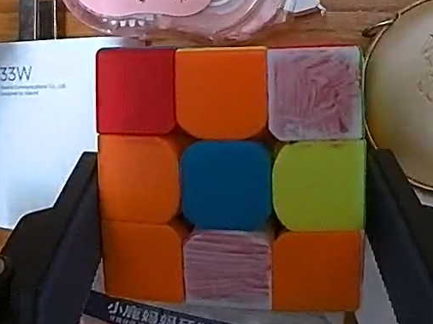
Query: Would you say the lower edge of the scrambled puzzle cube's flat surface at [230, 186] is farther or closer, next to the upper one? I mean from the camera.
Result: farther
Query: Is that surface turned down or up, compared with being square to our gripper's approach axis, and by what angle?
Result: up by 18°
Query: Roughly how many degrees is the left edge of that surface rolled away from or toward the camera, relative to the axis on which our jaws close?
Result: away by 7°
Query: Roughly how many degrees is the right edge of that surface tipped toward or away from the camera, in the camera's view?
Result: toward by 8°
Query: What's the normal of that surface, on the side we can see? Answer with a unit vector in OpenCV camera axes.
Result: (-0.16, 0.20, -0.97)
